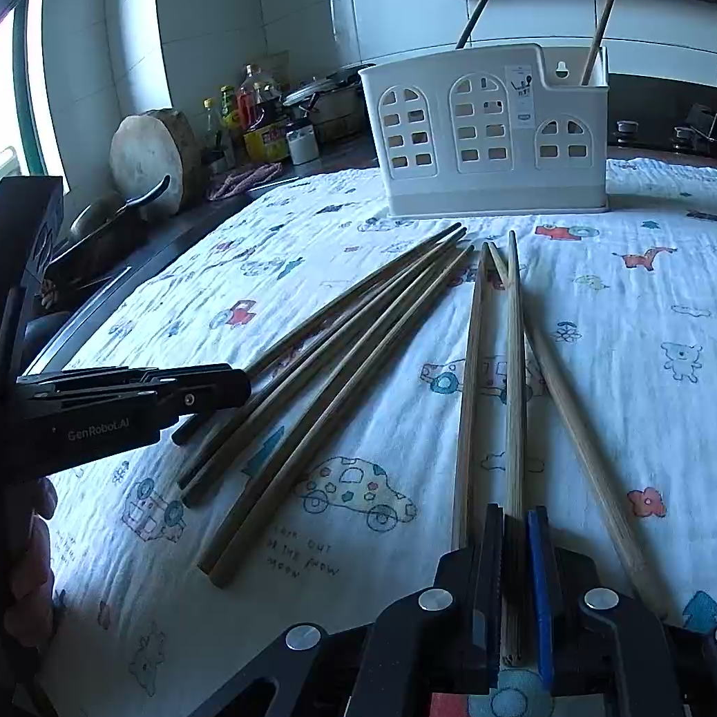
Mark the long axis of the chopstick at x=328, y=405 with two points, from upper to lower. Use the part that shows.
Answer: x=468, y=242 and x=211, y=581
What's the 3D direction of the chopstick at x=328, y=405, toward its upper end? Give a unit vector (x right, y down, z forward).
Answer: x=0.53, y=-0.63, z=0.56
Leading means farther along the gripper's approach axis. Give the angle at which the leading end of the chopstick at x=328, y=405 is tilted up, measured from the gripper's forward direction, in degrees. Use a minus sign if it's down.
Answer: 34
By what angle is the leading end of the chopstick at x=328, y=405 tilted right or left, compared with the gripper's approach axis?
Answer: 22 degrees right
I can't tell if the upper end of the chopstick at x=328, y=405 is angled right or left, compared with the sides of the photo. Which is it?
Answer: right
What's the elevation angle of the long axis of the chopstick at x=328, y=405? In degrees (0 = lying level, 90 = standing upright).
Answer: 1 degree
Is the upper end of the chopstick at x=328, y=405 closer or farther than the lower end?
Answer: farther
